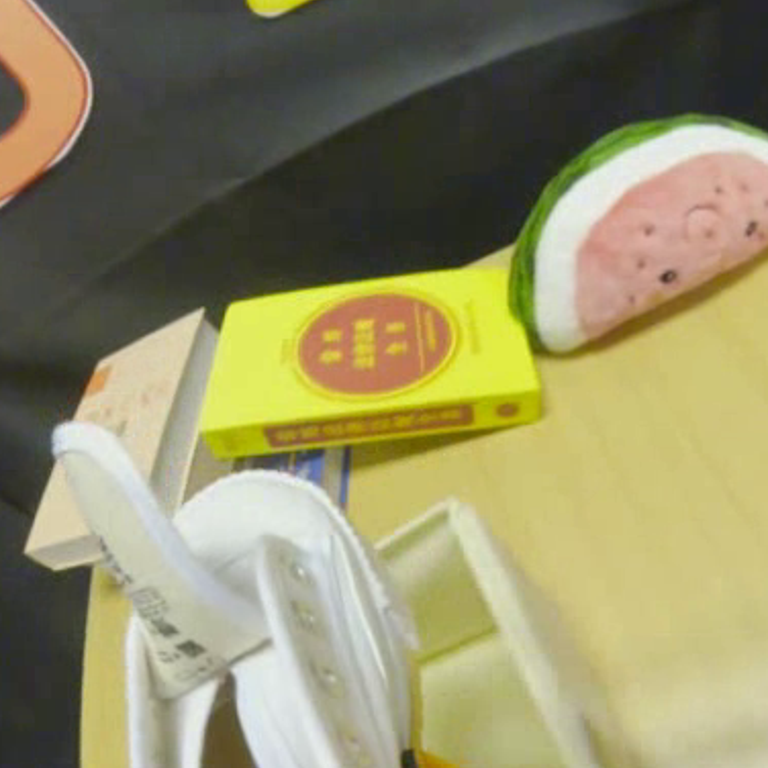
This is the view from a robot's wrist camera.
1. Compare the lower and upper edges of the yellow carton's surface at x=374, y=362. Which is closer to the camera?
The lower edge.
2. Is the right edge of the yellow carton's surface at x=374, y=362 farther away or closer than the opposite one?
Closer.
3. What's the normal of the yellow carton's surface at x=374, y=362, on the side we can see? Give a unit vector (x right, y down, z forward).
[-0.15, -0.63, -0.76]
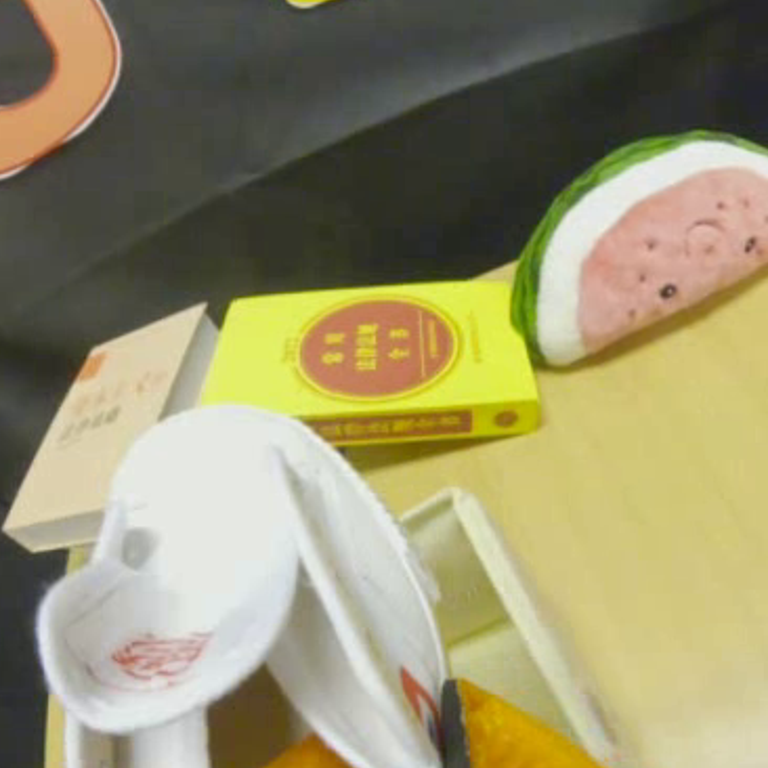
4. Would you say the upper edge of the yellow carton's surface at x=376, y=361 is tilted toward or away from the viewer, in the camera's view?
Away from the viewer.
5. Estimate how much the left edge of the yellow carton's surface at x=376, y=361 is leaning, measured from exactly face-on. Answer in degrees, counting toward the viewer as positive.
-8
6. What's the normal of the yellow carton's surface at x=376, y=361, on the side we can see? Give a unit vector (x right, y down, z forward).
[-0.09, -0.66, -0.75]
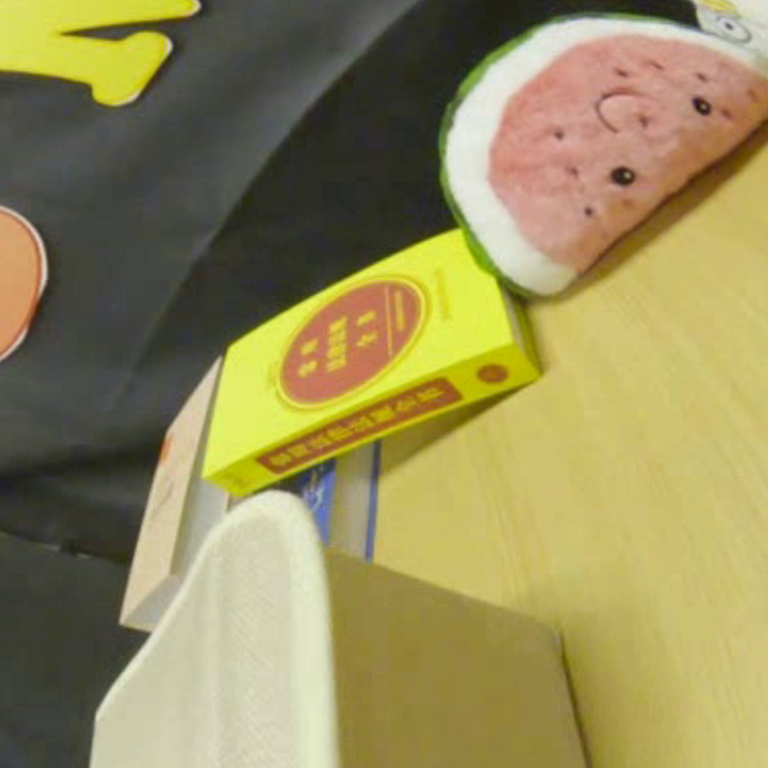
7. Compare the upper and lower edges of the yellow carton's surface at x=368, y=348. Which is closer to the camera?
The lower edge.
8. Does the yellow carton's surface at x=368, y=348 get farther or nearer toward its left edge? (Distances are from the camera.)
Farther.
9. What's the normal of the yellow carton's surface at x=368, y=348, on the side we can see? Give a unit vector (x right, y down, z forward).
[-0.58, -0.53, -0.62]
